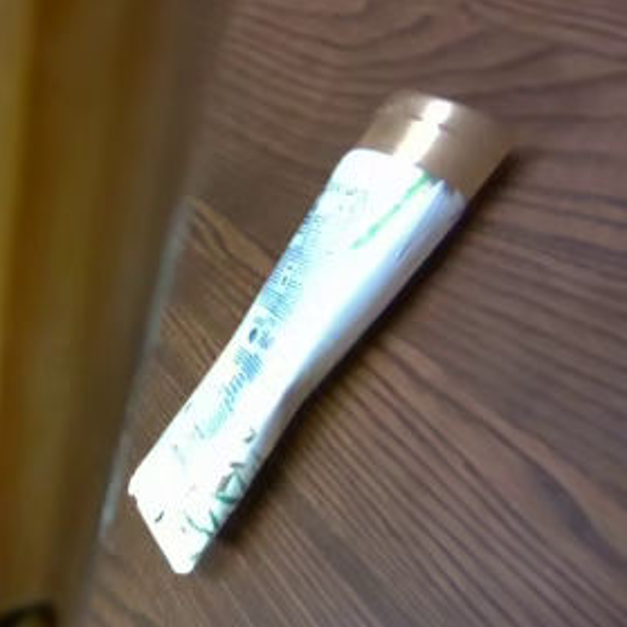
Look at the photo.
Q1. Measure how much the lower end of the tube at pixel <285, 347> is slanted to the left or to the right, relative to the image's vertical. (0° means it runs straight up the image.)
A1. To the left by 36°

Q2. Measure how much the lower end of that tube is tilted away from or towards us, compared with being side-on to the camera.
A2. Away from us by 6°

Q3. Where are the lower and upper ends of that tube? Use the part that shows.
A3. <139, 545> and <462, 106>

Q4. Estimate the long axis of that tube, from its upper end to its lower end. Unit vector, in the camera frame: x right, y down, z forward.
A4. (-0.54, 0.84, 0.05)

